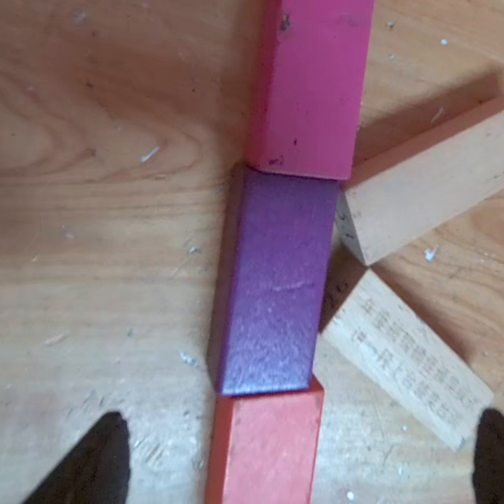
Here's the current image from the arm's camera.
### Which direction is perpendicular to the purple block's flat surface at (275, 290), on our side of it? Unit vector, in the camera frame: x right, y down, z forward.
(0.29, 0.28, -0.92)

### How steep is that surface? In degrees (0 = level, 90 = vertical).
0 degrees.

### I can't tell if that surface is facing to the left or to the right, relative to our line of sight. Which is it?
Right.

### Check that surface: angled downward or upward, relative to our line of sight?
Down.

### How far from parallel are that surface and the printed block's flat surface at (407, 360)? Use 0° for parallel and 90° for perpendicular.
1 degree.

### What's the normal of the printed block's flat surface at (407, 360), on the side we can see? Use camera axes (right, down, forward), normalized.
(0.27, 0.27, -0.92)

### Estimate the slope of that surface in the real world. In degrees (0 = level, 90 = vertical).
1 degree.

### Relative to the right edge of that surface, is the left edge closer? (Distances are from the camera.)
Yes.

